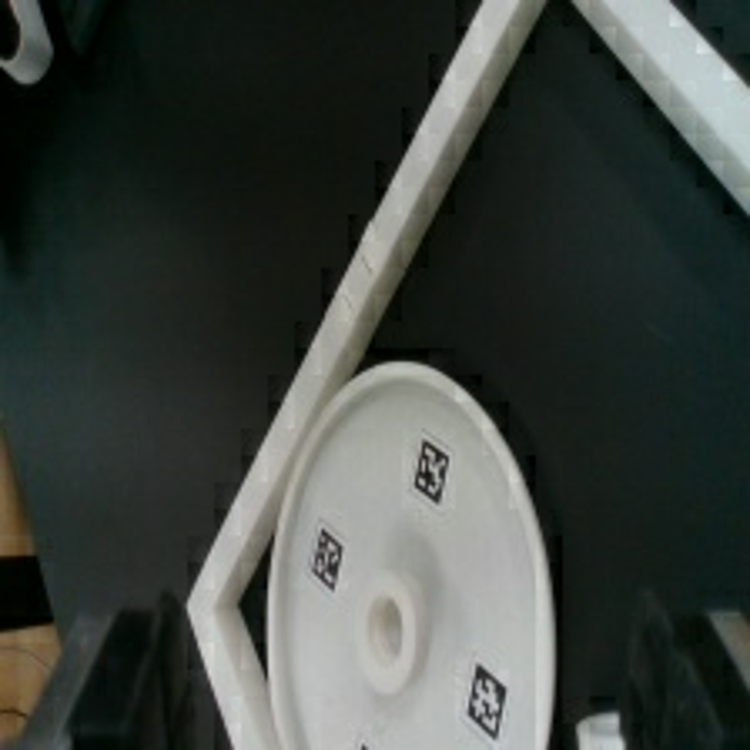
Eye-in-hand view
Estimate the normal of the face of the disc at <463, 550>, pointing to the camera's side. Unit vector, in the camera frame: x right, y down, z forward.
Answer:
[-0.42, -0.14, -0.90]
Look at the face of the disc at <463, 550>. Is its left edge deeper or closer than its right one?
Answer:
Deeper
